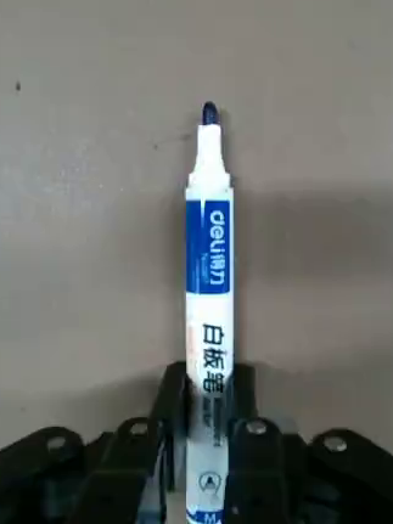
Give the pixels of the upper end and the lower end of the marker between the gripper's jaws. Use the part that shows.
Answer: 211,102 and 206,523
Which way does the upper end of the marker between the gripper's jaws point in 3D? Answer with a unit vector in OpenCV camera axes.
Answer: (0.01, -1.00, -0.08)
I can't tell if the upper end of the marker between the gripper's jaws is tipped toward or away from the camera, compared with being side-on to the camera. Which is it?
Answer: toward
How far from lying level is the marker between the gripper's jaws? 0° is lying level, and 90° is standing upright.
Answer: 1°
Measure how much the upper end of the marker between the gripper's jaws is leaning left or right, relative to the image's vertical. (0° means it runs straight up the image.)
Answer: 1° right
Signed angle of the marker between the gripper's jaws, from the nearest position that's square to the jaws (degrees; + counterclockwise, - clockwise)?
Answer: -1
